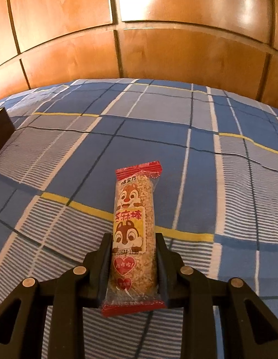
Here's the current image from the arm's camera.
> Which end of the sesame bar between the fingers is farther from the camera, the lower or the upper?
The upper end.
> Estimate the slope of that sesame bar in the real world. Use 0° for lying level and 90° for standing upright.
1°.
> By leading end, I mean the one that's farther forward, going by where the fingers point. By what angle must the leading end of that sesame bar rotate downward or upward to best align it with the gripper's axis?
Turn it downward by 38°.
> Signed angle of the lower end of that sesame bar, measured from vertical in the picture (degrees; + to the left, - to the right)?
0
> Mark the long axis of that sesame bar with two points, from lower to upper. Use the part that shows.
x=134, y=318 and x=134, y=160
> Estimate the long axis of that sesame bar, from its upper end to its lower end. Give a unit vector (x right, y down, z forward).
x=0.02, y=0.75, z=-0.66
